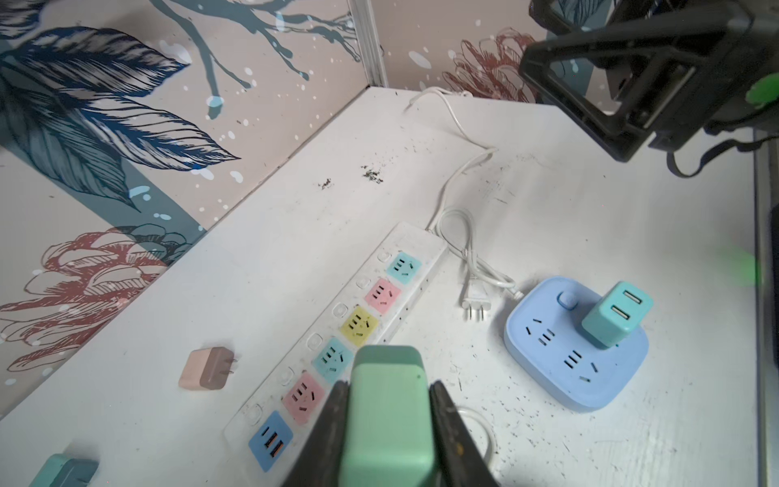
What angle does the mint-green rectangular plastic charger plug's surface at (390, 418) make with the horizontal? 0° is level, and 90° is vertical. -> 22°.
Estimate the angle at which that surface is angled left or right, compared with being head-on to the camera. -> Right by 1°.
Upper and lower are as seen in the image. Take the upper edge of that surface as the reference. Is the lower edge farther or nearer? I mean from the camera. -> Nearer.
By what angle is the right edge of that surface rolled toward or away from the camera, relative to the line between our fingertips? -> 0°.
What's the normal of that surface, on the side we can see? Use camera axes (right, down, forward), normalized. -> (0.01, -0.83, -0.56)
